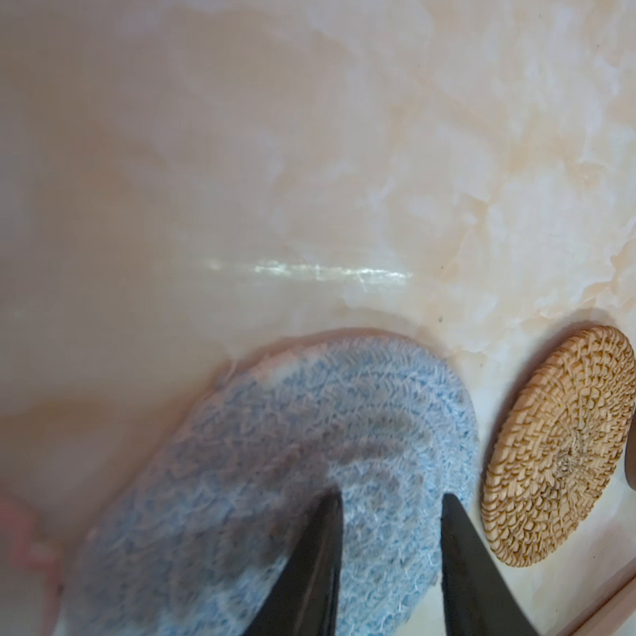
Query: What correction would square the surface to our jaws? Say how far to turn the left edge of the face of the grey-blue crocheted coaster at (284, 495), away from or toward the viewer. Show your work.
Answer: Normal (right, down, forward): (0.38, 0.23, -0.90)
Line between the fingertips: (0.98, 0.00, -0.20)
Result: turn it away from the viewer by 33°
